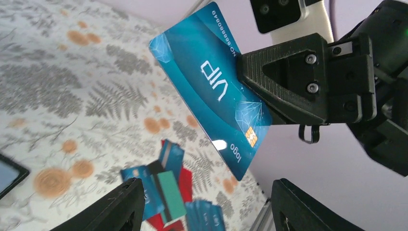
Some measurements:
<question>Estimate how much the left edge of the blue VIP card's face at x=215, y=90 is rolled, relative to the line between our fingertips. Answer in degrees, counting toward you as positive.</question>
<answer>45</answer>
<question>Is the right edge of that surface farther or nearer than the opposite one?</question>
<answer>Farther</answer>
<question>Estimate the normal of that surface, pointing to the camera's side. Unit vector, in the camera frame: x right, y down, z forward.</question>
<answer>[0.68, -0.06, -0.73]</answer>
